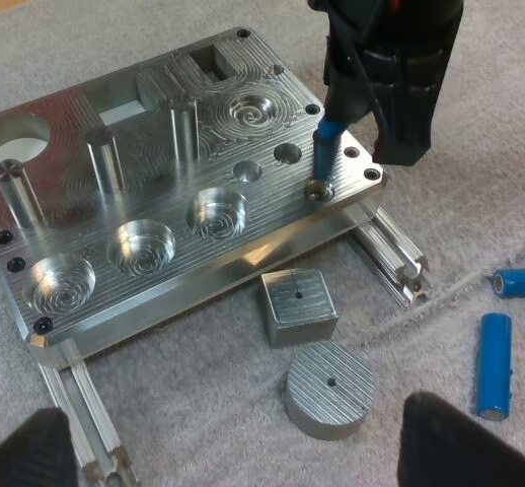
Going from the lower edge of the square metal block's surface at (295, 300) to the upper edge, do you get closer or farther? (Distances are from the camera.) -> farther
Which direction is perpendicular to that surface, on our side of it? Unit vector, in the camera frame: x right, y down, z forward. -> x=0.04, y=-0.56, z=-0.83
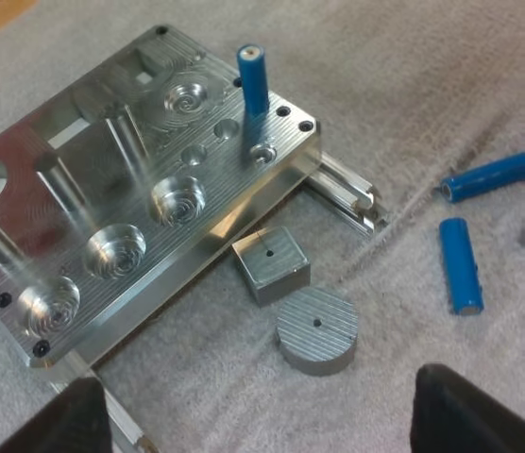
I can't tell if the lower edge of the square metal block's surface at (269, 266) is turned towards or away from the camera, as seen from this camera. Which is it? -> towards the camera
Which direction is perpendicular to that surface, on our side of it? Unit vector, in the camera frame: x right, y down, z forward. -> x=-0.11, y=-0.53, z=-0.84
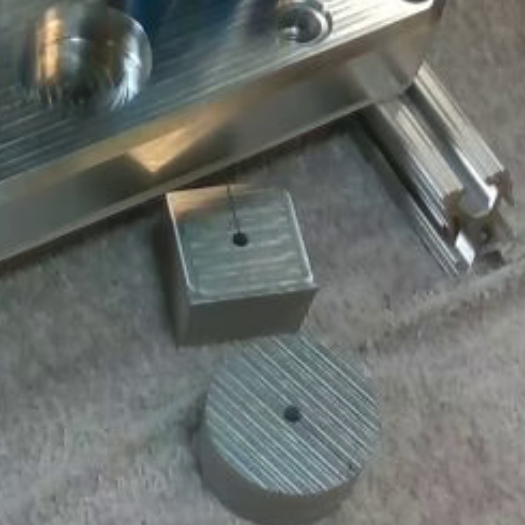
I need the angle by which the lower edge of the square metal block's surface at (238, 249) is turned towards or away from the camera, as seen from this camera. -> towards the camera by 31°
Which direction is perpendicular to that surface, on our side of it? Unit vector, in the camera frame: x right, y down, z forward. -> x=0.13, y=-0.50, z=-0.86
